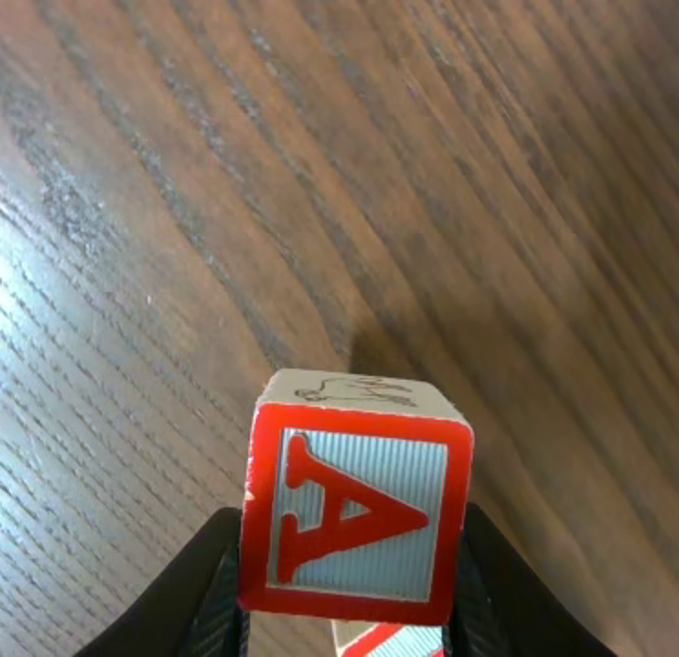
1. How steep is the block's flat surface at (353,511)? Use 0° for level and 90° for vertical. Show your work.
Normal (right, down, forward): [-0.04, 0.06, -1.00]
Up: [0.11, 0.15, -0.98]
Result: 10 degrees.
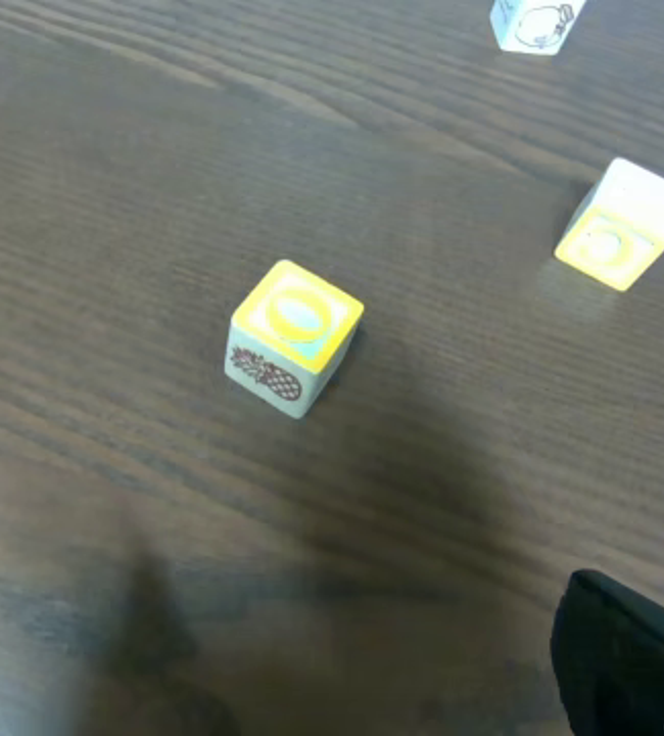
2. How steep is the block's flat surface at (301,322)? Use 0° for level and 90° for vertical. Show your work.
Normal (right, down, forward): [0.20, -0.47, -0.86]
Up: [0.21, -0.50, -0.84]
Result: 2 degrees.
